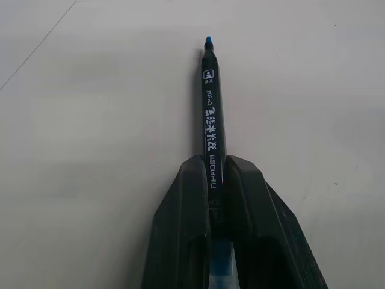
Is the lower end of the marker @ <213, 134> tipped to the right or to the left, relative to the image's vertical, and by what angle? To the right by 3°.
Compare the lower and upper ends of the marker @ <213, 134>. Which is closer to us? The lower end.
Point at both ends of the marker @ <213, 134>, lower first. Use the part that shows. <217, 229> and <208, 36>
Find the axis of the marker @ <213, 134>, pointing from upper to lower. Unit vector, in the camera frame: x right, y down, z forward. x=0.01, y=0.92, z=-0.39
